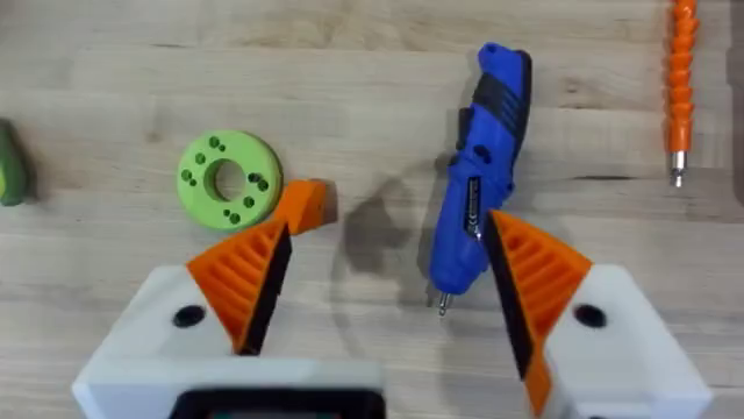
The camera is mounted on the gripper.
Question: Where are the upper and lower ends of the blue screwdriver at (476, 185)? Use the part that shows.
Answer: (517, 47) and (439, 314)

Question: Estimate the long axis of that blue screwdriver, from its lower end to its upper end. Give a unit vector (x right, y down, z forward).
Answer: x=0.28, y=-0.96, z=-0.01

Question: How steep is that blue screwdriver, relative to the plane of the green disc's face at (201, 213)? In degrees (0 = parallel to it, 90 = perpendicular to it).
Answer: 3 deg

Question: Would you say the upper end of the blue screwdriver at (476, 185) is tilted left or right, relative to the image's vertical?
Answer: right

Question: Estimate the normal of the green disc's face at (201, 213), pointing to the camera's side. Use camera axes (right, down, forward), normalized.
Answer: x=-0.09, y=0.04, z=-0.99

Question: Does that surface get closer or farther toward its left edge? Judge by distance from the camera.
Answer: farther

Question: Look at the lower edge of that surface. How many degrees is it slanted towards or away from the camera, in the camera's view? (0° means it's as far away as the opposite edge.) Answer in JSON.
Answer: {"direction": "away", "degrees": 3}

